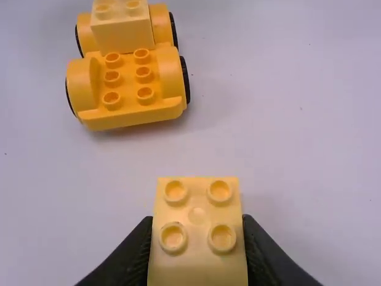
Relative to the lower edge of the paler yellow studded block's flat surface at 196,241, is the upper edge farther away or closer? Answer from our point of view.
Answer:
farther away
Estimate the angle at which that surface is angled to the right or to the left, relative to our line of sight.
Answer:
0 degrees
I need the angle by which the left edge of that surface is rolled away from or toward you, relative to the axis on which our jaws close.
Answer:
1 degree toward
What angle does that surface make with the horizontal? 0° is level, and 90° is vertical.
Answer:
2 degrees
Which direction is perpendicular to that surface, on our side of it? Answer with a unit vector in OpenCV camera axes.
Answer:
[-0.01, -0.54, -0.84]
